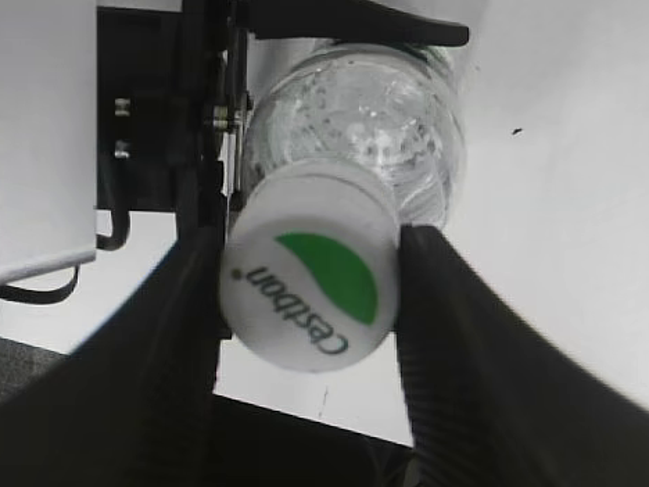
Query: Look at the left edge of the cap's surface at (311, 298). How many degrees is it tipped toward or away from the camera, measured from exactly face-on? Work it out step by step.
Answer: Normal (right, down, forward): [-0.08, 0.40, -0.91]
Result: 6° away from the camera
